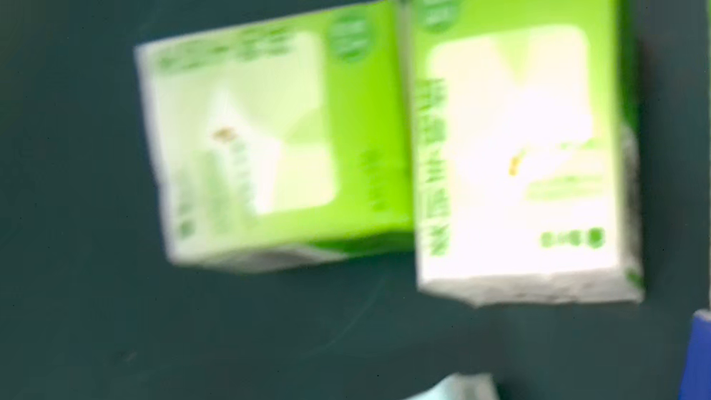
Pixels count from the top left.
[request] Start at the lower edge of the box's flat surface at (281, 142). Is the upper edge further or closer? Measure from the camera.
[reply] further
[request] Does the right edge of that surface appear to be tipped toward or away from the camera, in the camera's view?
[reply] toward the camera
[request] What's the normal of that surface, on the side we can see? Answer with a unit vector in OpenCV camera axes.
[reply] [-0.62, -0.27, -0.74]
